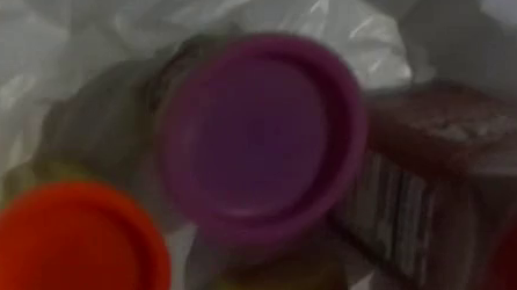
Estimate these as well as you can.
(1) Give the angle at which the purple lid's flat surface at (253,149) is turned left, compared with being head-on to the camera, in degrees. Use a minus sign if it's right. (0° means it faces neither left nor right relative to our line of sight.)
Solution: -20
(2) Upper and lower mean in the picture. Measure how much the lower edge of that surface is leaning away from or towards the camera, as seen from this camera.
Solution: 11° away from the camera
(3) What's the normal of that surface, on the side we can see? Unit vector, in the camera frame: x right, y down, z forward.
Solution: (0.34, 0.17, -0.93)
